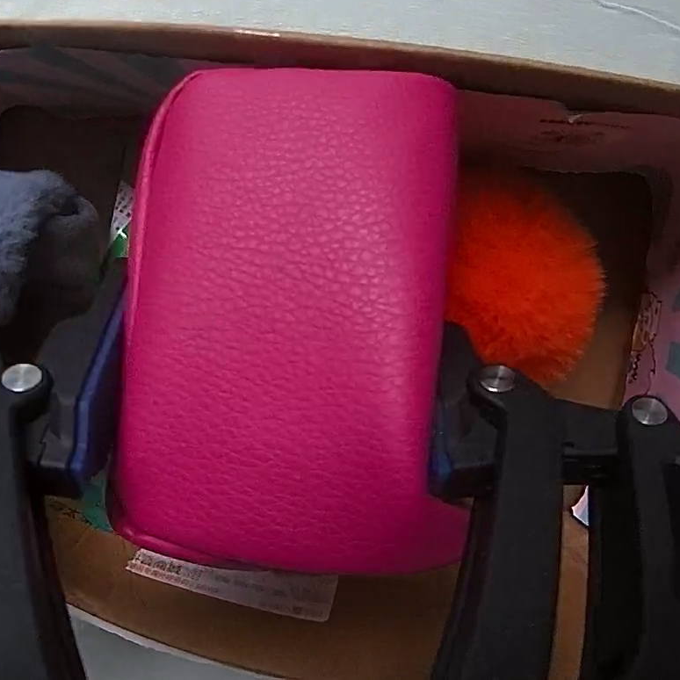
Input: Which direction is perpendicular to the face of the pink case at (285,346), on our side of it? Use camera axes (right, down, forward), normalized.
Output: [-0.01, 0.00, -1.00]
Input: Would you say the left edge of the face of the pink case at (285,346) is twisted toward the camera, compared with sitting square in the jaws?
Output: no
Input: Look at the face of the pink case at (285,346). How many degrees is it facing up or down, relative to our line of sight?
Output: down by 1 deg
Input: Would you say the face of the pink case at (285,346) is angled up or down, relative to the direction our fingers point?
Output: up
